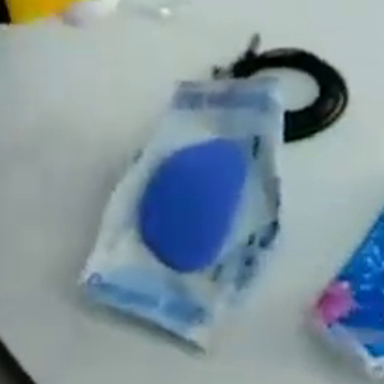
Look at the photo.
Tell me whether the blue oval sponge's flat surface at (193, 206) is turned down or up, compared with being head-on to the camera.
up
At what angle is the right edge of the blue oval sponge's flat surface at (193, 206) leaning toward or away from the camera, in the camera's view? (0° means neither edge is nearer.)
15 deg toward the camera
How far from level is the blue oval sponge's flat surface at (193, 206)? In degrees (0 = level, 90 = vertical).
4 deg
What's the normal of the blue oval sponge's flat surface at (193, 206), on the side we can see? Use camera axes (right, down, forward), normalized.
(-0.24, -0.41, -0.88)
